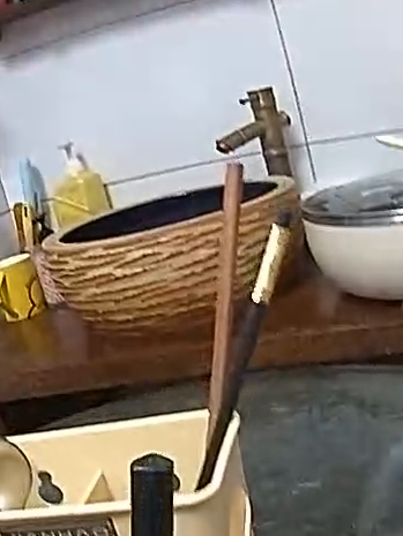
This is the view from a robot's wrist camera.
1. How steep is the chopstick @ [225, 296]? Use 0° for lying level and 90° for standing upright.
60 degrees
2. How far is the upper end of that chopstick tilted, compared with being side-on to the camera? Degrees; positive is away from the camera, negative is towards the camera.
10
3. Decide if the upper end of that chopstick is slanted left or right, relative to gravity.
Right
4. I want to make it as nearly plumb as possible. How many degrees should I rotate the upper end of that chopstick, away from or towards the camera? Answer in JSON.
{"turn": "towards", "degrees": 25}
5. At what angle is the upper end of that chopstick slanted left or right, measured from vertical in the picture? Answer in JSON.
{"direction": "right", "degrees": 5}
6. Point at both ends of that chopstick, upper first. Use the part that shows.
[234, 160] and [213, 432]
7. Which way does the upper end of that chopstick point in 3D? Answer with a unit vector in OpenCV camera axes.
(0.08, -0.98, 0.20)
